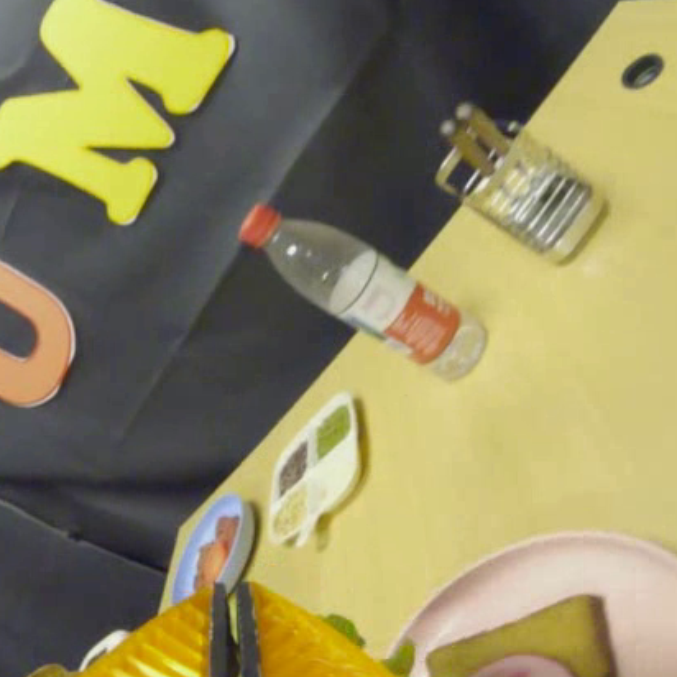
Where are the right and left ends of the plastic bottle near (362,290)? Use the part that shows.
(475,364) and (246,219)

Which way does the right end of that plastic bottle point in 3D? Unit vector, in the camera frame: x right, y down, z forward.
(0.79, 0.55, 0.27)

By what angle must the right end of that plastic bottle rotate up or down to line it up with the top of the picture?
Turn it 32 deg up

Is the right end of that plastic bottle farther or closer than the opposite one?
Farther

